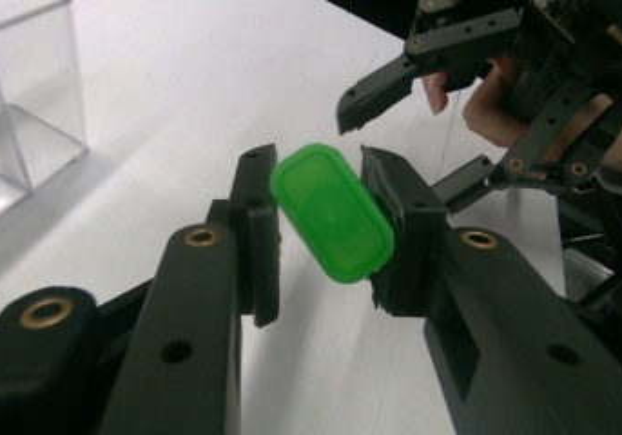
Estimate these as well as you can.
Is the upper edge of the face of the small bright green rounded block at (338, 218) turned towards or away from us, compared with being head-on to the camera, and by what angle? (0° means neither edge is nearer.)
5 deg towards us

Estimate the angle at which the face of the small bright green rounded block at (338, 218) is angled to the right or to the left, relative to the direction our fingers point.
3 deg to the left

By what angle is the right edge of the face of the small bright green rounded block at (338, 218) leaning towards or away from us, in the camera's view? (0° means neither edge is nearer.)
3 deg away from us

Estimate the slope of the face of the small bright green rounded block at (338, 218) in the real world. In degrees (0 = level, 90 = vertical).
47 deg

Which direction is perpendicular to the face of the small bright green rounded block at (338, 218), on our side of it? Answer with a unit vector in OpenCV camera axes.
x=-0.01, y=0.09, z=-1.00

